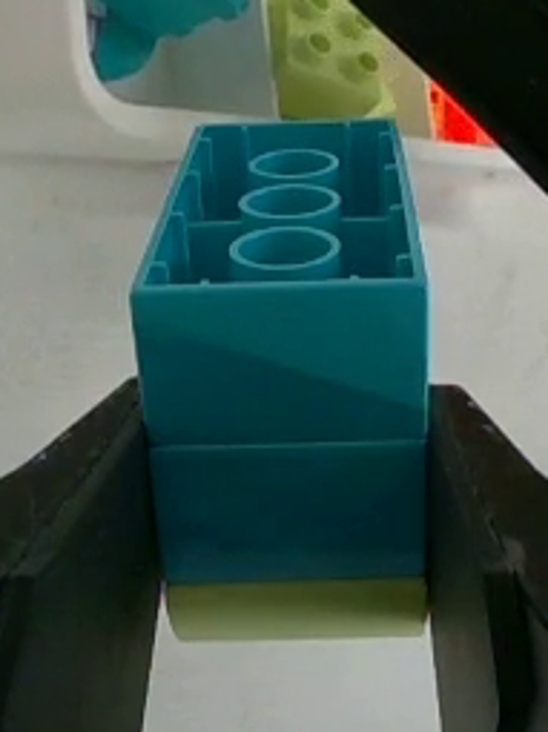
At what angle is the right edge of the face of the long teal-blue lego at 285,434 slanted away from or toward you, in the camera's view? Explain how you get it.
Normal (right, down, forward): [-0.05, 0.44, -0.90]
Result: Toward me by 3°
